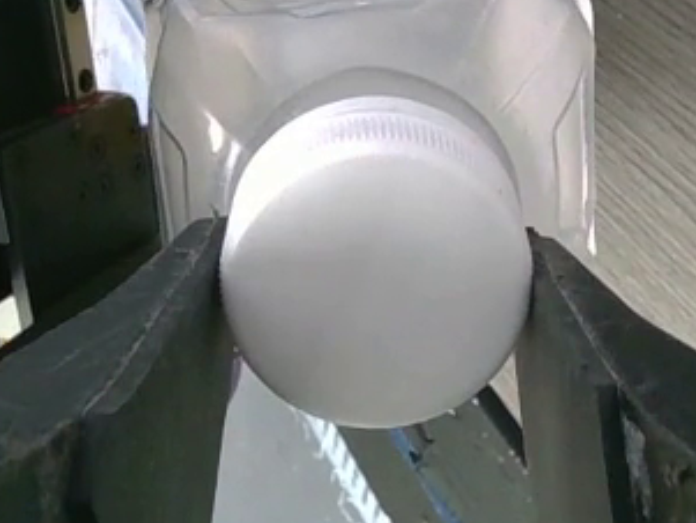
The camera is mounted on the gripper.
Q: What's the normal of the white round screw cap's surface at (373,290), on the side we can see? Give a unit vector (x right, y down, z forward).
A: x=-0.05, y=0.33, z=-0.94
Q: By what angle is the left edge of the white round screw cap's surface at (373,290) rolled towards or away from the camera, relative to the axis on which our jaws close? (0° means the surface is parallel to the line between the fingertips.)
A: 0°
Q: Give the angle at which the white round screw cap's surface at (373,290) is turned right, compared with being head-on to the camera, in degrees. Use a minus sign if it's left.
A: -2
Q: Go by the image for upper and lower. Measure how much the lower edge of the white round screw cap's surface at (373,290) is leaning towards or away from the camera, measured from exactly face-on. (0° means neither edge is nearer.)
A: 21° away
